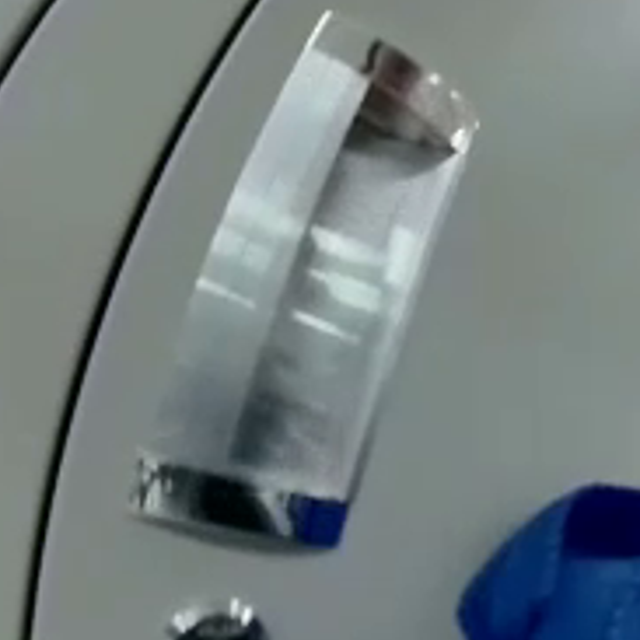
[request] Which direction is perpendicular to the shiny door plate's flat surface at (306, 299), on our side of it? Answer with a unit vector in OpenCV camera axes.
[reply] [0.37, -0.05, -0.93]
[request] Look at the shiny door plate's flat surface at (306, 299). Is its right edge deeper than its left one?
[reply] yes
